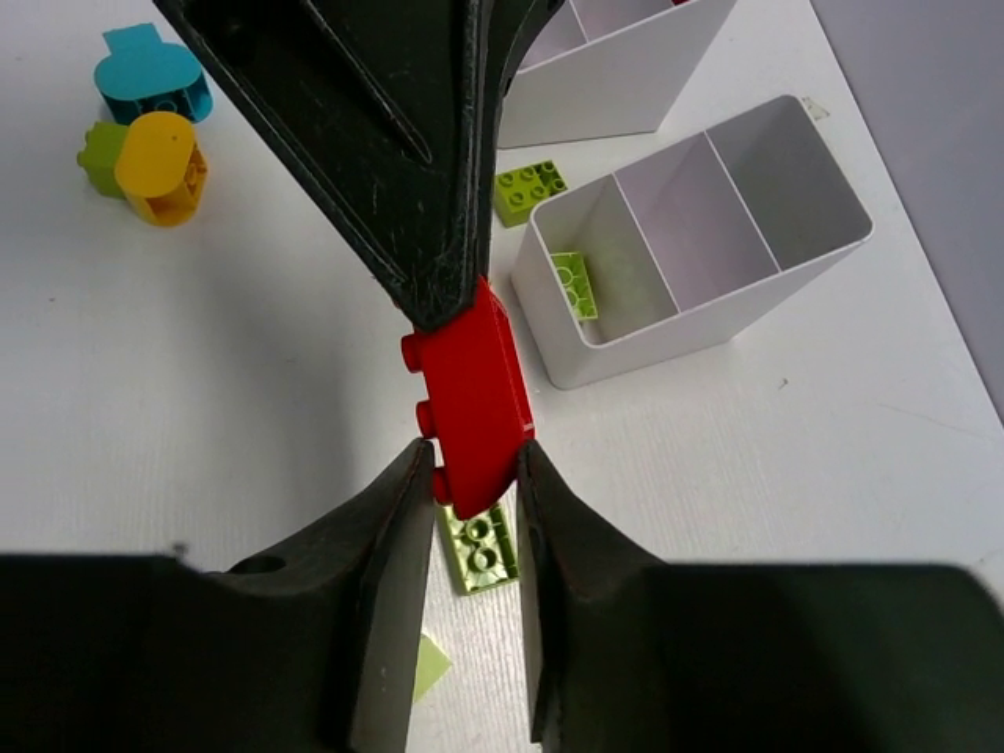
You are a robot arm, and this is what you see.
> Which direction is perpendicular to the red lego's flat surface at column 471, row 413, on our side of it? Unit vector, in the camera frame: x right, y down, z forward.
(-0.03, -0.01, -1.00)
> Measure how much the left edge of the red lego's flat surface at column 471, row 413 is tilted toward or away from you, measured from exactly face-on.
away from me by 4 deg
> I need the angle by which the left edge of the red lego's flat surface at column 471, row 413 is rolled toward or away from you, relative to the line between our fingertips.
away from me by 2 deg
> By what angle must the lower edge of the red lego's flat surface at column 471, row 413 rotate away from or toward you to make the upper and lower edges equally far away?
turn it toward me by 3 deg
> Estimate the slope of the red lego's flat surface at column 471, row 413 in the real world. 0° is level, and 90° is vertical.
23 deg
